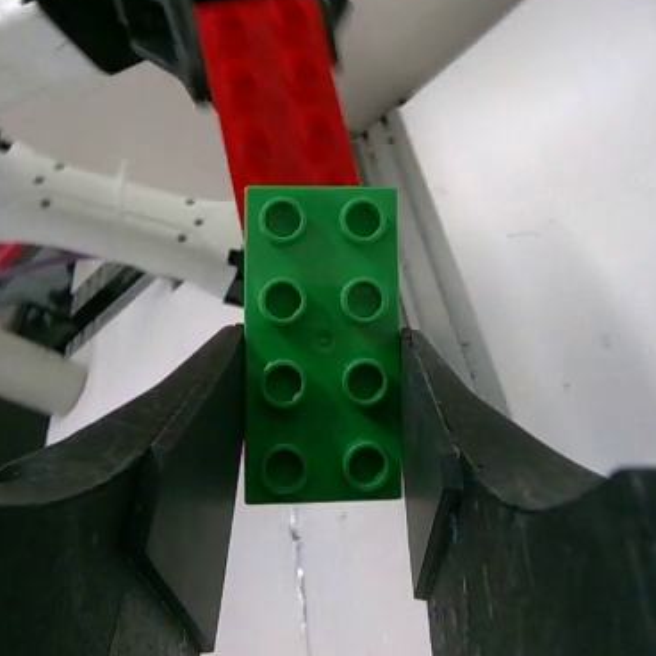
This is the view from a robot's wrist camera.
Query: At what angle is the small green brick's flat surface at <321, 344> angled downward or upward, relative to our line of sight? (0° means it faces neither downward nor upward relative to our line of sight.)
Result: Up by 1°.
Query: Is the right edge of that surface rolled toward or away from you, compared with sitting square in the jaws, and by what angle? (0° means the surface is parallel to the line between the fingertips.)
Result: Away by 3°.
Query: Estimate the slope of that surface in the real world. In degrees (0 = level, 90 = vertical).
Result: 52°.
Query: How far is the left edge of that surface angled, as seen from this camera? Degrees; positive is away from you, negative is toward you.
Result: -1
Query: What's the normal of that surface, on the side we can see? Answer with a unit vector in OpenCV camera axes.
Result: x=0.02, y=-0.04, z=-1.00
